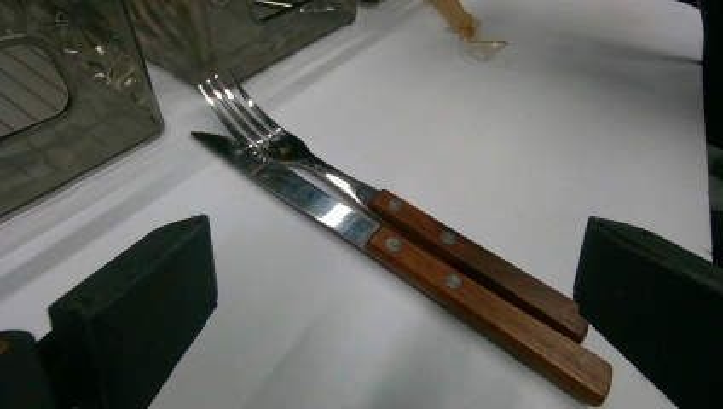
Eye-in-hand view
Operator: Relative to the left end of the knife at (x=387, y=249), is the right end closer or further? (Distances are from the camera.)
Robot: Closer.
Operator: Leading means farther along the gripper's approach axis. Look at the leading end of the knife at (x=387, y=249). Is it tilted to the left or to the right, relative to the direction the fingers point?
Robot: To the left.
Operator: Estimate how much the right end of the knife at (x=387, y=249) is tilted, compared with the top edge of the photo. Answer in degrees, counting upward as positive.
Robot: -33
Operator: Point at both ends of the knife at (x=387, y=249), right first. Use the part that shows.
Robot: (x=609, y=391) and (x=197, y=127)
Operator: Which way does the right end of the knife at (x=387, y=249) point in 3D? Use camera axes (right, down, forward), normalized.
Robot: (0.81, 0.49, -0.33)
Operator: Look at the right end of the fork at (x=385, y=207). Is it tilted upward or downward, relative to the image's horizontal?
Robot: Downward.
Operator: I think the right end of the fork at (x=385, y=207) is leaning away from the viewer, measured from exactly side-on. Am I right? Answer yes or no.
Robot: No.
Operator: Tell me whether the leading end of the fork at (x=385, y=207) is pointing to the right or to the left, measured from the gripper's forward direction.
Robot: To the left.
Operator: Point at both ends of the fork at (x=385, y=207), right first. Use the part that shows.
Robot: (x=588, y=330) and (x=195, y=91)
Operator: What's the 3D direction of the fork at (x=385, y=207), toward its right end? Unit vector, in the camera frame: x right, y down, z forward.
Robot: (0.80, 0.50, -0.35)
